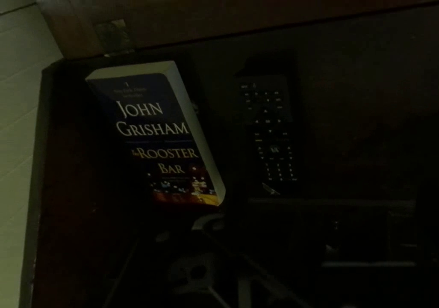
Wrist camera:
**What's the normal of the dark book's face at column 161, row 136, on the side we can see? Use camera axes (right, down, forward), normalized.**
(-0.34, 0.61, -0.72)

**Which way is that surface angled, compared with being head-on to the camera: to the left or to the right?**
Left.

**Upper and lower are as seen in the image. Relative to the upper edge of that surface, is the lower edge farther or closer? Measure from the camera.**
Farther.

